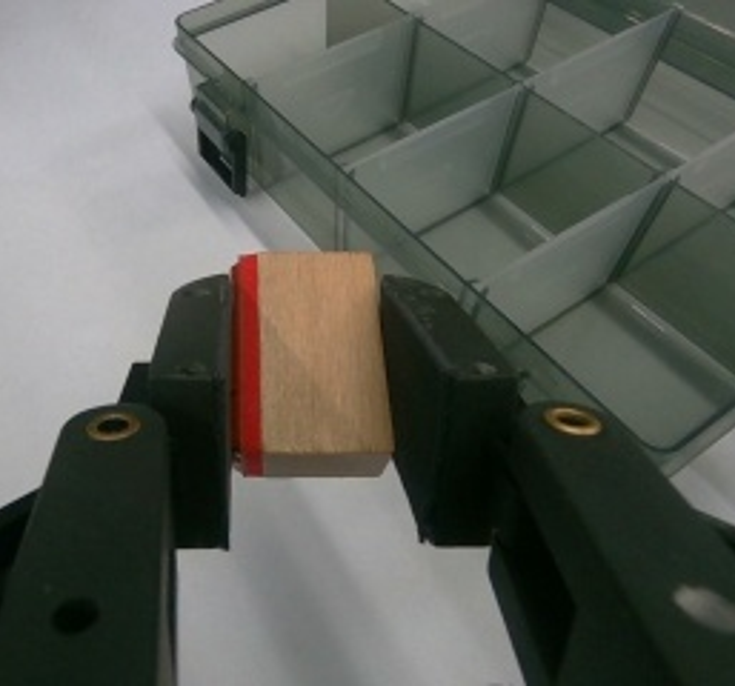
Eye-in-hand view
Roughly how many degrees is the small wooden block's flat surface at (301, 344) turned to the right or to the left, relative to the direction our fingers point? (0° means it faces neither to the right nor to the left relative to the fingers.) 0°
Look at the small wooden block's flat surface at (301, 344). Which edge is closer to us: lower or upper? The lower edge
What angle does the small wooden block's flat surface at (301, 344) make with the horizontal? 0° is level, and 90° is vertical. 17°
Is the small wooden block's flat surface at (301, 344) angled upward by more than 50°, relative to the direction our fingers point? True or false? False
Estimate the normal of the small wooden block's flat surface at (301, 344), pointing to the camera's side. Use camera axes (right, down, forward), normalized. [0.16, -0.31, -0.94]
